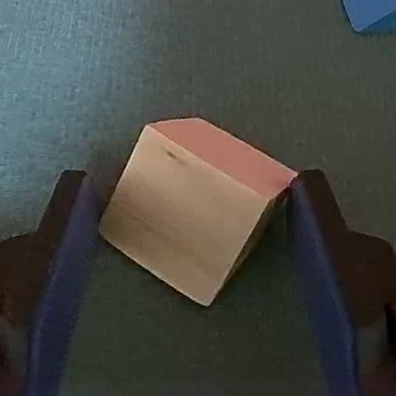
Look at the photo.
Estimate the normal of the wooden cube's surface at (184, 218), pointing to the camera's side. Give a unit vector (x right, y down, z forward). [-0.38, 0.33, -0.87]
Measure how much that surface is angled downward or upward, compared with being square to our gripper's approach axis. 11° upward.
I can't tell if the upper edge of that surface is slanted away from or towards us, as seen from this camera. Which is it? Towards us.
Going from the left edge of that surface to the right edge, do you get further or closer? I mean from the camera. Closer.
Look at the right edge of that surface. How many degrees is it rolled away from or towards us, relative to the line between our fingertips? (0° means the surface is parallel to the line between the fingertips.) 23° towards us.
